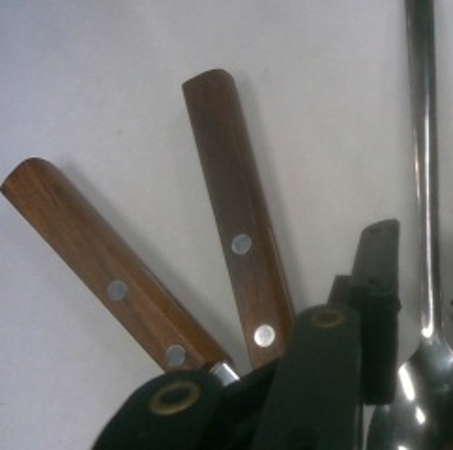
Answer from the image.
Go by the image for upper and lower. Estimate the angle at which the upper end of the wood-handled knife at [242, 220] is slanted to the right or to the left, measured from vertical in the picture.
Left by 14°.
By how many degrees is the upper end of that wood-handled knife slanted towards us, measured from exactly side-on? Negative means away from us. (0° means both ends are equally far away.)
-25
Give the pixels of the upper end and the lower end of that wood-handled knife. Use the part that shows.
[205, 70] and [277, 360]
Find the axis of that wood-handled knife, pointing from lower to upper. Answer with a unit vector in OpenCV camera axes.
(-0.20, -0.91, 0.37)
